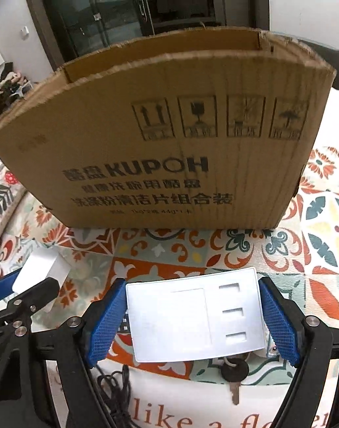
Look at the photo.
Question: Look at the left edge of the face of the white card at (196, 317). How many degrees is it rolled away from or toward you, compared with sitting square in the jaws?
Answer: Away by 4°

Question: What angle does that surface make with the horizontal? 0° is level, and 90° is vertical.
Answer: 10°

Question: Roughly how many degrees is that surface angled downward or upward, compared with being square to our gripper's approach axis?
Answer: Up by 34°

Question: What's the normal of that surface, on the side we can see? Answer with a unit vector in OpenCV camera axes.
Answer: [-0.17, -0.38, -0.91]

